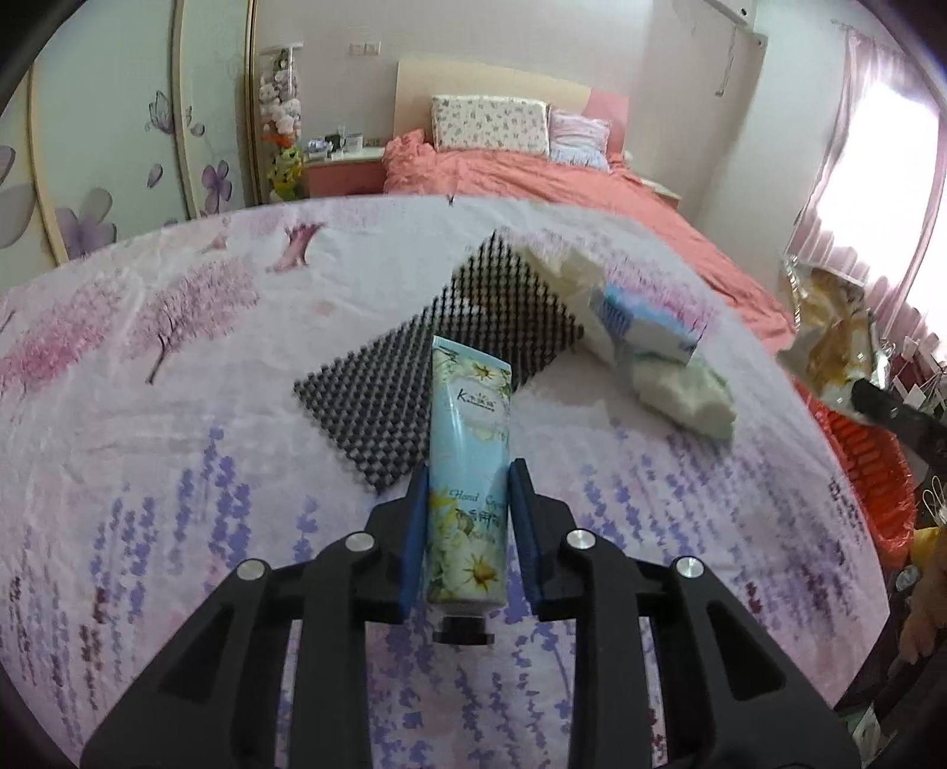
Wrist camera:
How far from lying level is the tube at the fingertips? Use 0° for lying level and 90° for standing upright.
7 deg
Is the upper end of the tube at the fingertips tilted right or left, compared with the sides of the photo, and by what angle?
right by 1 deg
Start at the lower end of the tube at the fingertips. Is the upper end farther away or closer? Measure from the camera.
farther away
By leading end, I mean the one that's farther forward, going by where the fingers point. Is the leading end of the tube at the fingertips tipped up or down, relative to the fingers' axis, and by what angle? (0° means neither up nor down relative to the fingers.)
up by 39 deg
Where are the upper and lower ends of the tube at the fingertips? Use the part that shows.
(470, 337) and (465, 644)
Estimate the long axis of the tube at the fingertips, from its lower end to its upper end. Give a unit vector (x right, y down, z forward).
[0.01, -0.81, 0.59]
